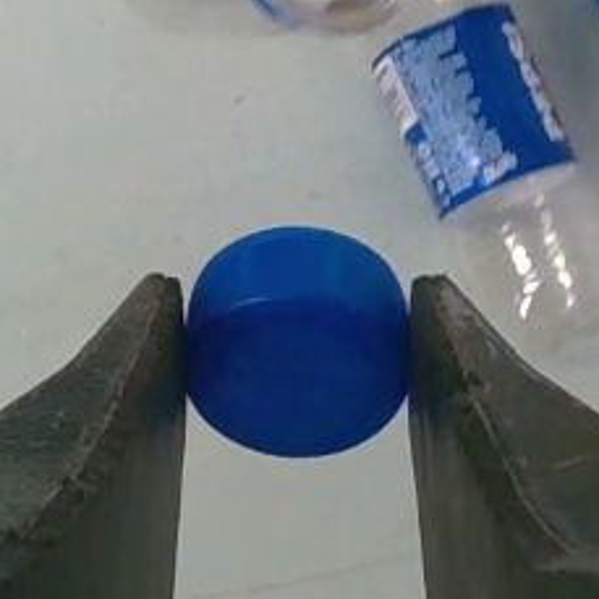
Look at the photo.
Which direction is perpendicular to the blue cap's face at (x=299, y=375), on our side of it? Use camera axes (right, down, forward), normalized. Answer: x=0.02, y=0.55, z=-0.83
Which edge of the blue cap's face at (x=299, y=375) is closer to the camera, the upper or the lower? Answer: the upper edge
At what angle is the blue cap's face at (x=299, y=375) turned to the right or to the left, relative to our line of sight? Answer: to the right by 1°
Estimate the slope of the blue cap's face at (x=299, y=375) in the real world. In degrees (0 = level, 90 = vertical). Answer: 49°
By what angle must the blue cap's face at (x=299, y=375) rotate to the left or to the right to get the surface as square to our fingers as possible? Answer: turn it to the left by 2°
